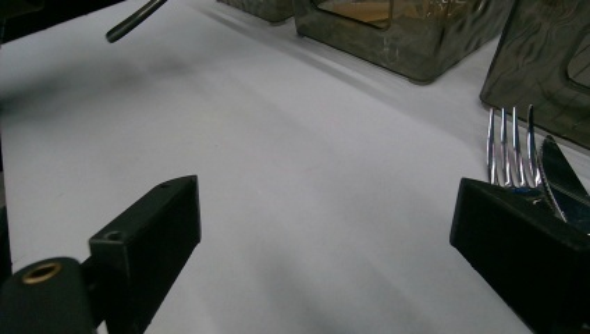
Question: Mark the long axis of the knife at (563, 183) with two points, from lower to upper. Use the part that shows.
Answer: (584, 233) and (544, 136)

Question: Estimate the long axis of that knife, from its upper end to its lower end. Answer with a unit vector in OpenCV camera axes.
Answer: [-0.24, 0.74, -0.63]

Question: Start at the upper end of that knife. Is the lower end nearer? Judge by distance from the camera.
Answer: Yes.

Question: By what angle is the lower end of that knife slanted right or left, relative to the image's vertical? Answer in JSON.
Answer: {"direction": "right", "degrees": 23}

